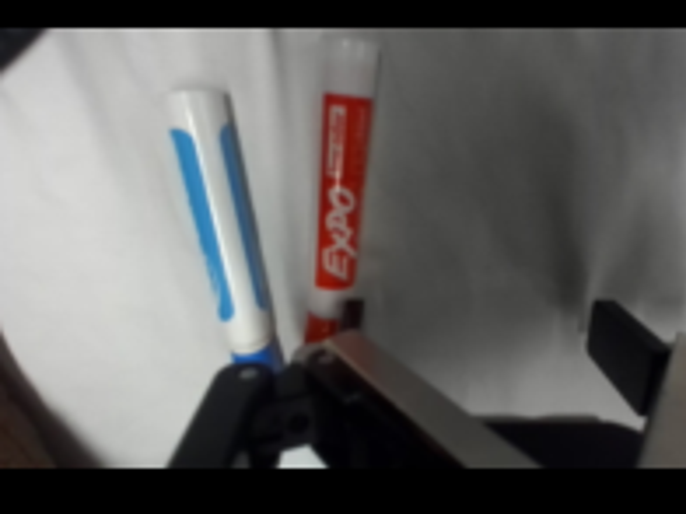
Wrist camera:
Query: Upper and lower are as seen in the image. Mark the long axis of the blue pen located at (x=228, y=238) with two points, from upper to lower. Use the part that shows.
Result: (x=192, y=91) and (x=261, y=373)
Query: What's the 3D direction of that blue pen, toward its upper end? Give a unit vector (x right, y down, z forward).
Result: [-0.15, -0.95, -0.28]
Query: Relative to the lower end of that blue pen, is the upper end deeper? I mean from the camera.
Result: nope
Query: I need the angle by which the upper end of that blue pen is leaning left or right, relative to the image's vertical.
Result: 14° left
